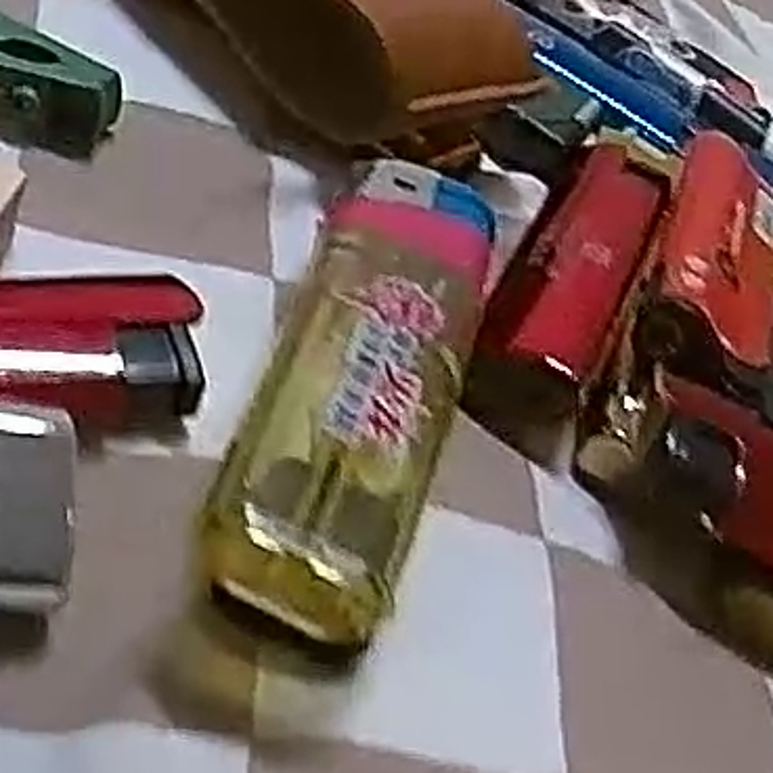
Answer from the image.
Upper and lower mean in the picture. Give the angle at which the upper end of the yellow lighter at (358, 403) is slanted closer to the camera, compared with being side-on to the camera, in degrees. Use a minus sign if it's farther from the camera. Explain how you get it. Ends: upper (430, 170); lower (268, 632)
Axis, lower to upper (right, down, forward): (0.23, -0.62, 0.75)
Result: -50
